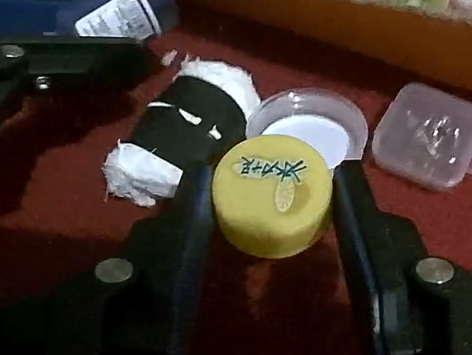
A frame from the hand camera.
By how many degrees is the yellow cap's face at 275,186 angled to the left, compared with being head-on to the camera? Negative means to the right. 4
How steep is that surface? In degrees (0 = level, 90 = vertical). 5 degrees.
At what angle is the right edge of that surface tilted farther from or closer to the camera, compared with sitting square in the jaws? Closer by 5 degrees.
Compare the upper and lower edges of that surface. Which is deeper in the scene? Upper.
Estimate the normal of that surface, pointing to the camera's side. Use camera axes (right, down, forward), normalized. (-0.13, -0.48, -0.87)
